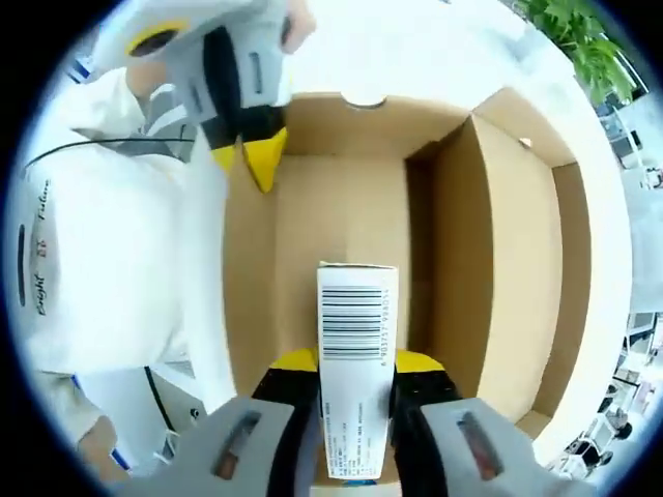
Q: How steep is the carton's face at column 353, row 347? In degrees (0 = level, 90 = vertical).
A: 1°
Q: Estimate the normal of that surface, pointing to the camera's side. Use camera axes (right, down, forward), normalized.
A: (-0.07, -0.07, -1.00)
